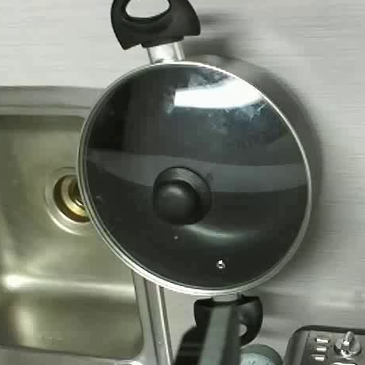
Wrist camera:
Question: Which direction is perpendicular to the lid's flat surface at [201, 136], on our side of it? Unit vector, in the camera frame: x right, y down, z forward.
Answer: [-0.34, 0.35, -0.87]

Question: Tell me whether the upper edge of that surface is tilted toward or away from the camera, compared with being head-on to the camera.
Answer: toward

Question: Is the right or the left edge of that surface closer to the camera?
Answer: right

